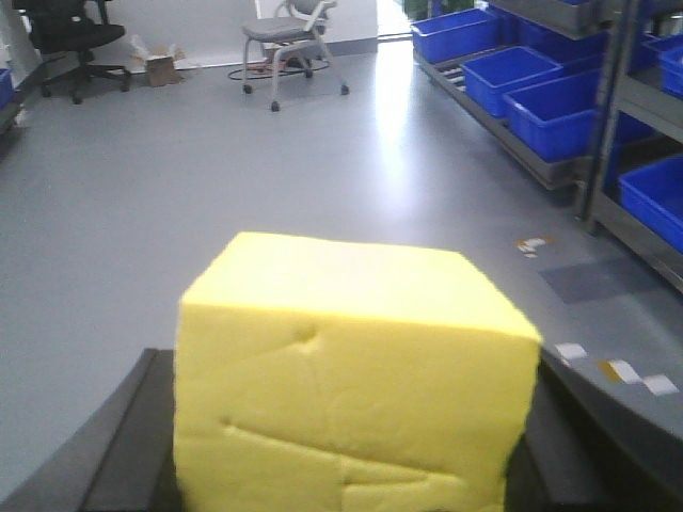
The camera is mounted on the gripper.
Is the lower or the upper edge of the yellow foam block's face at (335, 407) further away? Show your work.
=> Normal (right, down, forward): x=-0.01, y=0.30, z=-0.95
Result: lower
